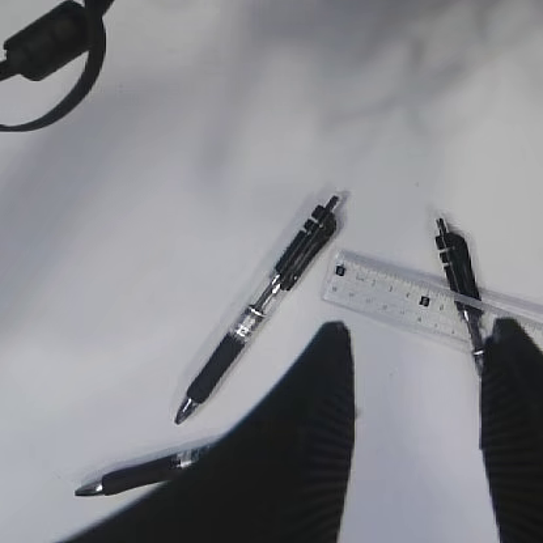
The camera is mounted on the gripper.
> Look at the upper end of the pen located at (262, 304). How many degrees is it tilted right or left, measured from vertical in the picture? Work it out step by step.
Ends: upper (340, 199); lower (175, 422)
Result: 37 deg right
